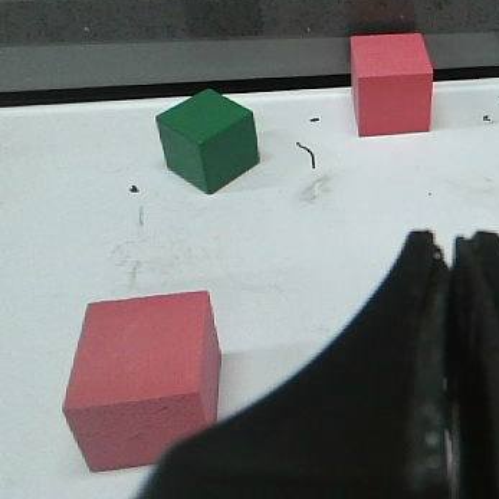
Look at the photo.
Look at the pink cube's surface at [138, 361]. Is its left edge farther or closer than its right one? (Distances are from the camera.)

farther

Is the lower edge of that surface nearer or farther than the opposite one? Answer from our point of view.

nearer

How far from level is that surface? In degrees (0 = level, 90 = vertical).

1 degree

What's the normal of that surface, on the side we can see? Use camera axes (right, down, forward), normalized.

(-0.11, -0.66, -0.74)

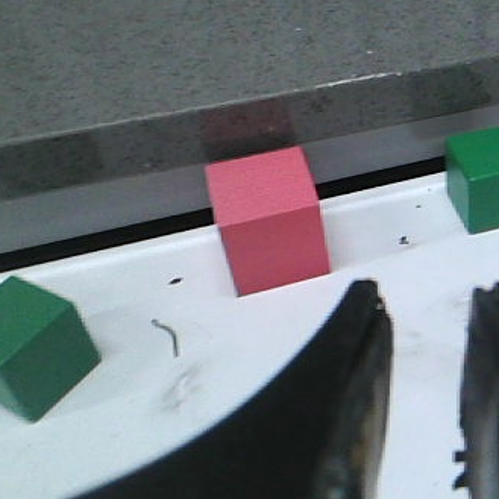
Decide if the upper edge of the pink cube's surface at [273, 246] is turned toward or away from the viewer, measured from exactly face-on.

toward

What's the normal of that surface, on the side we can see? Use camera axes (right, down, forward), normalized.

(0.14, 0.69, -0.71)

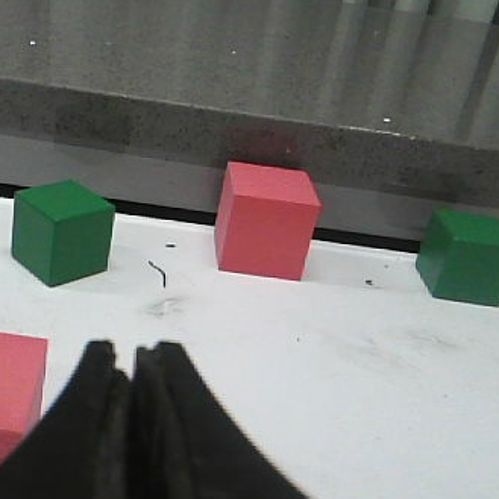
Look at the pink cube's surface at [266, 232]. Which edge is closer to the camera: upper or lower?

upper

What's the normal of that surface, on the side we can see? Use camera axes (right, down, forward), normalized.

(0.07, 0.49, -0.87)

